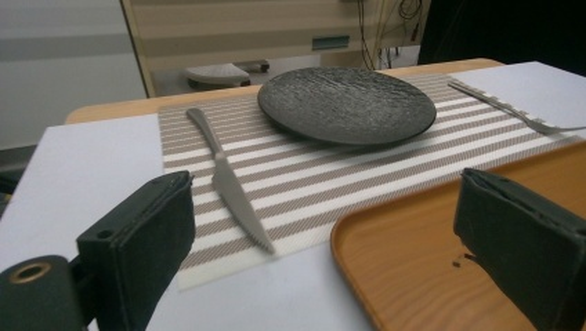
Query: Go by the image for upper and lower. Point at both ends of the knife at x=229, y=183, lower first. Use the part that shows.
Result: x=263, y=258 and x=195, y=106
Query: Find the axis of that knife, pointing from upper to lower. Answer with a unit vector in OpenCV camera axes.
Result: x=0.42, y=0.56, z=-0.71
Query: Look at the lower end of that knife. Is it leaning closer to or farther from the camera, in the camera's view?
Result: Closer.
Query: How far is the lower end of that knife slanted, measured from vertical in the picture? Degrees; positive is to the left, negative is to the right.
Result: -24
